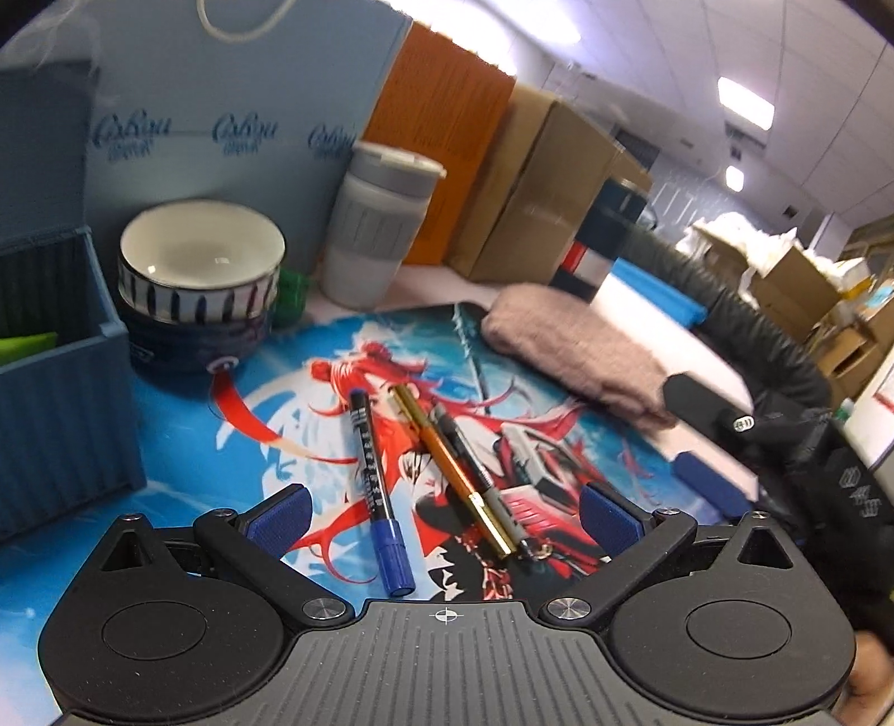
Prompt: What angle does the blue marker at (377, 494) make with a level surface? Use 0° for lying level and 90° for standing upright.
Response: 0°

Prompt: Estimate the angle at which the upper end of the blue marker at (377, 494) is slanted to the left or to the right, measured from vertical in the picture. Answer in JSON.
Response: {"direction": "left", "degrees": 12}

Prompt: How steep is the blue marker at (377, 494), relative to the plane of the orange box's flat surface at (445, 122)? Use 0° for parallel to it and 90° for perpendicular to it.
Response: 65°

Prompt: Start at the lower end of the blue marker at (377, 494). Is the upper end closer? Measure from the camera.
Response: No

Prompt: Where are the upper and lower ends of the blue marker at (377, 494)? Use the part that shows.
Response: (357, 389) and (401, 597)

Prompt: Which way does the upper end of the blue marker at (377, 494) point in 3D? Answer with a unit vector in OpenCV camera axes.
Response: (-0.27, -0.61, 0.74)

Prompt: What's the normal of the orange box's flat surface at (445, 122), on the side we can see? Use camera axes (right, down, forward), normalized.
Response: (0.63, 0.59, -0.50)

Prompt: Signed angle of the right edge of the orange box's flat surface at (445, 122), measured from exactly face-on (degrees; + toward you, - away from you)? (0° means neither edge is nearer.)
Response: -40

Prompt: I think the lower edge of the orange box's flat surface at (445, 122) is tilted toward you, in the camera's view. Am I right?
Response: No

